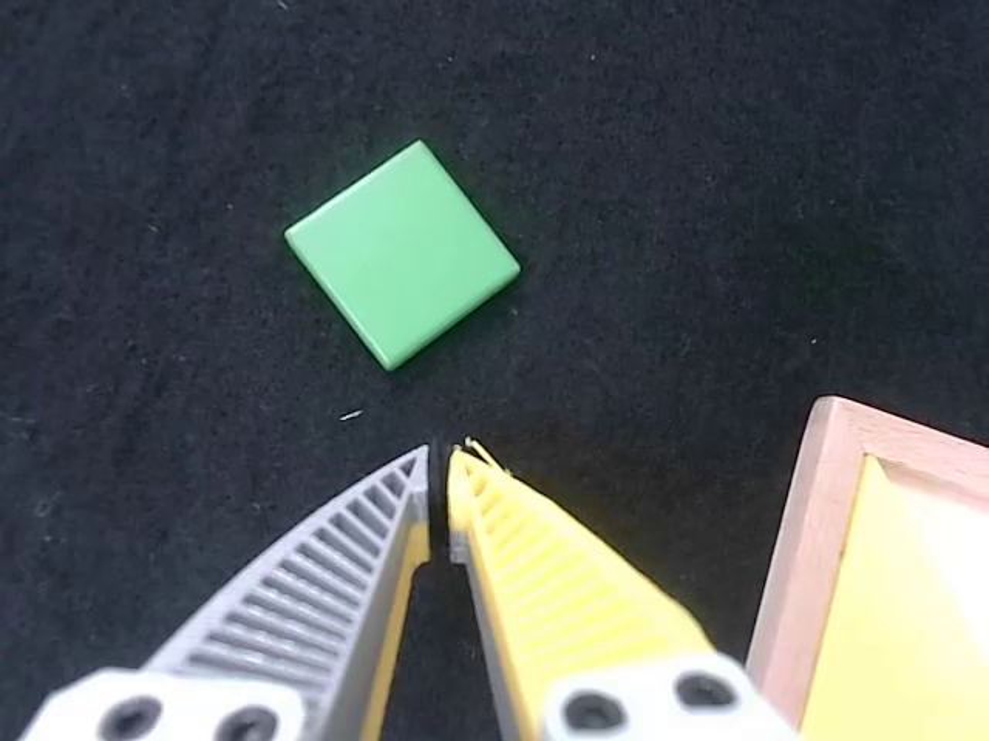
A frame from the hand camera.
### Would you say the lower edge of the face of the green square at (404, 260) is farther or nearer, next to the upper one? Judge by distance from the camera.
nearer

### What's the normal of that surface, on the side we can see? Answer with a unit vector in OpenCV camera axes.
x=0.13, y=-0.10, z=-0.99

